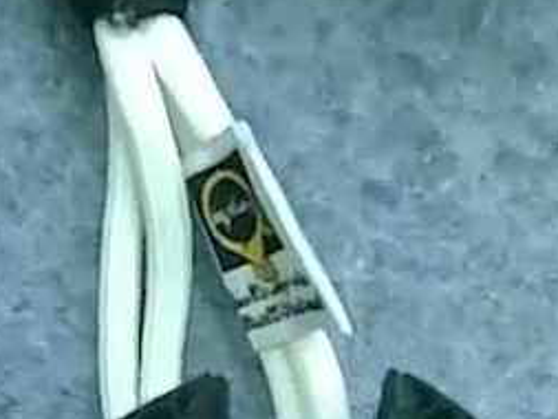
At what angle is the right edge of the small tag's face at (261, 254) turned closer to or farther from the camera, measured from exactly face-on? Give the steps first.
Normal (right, down, forward): [-0.43, 0.31, -0.85]
Result: 28° closer to the camera
